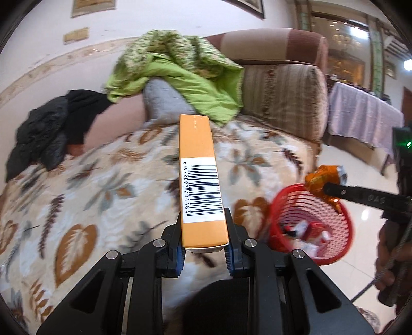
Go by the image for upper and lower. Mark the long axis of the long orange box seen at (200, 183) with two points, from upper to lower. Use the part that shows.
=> (194, 113) and (207, 252)
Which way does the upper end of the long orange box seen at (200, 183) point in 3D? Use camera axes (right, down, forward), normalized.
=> [-0.10, -0.83, 0.55]
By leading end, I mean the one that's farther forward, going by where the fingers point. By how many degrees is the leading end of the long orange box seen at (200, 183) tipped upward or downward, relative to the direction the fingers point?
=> Up by 43 degrees.
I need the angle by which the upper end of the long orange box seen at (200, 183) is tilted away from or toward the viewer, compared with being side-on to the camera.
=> Away by 34 degrees.
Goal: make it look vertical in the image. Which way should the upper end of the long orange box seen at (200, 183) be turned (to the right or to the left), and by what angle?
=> Turn it right by 5 degrees.
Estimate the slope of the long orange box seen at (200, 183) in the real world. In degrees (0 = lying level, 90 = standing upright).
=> 23 degrees.
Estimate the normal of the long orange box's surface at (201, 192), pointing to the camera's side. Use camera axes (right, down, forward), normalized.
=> [0.06, -0.55, -0.83]
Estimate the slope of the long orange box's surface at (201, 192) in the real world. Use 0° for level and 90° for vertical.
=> 23 degrees.
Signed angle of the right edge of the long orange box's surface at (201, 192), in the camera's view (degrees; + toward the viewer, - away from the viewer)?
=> -2
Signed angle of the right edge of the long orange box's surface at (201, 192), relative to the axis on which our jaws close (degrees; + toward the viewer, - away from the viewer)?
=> -2
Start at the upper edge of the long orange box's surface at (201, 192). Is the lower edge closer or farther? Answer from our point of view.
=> Closer.
